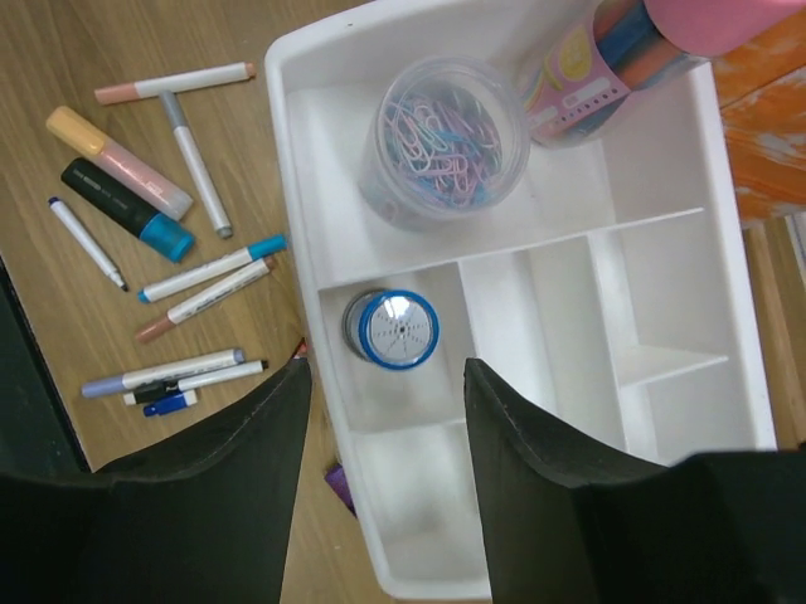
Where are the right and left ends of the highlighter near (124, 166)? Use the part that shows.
(186, 210) and (51, 114)
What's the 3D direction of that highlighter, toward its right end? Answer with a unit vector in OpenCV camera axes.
(0.79, 0.58, 0.19)
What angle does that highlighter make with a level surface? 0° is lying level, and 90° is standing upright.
2 deg.
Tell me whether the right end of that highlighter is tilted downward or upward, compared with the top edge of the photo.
Down.
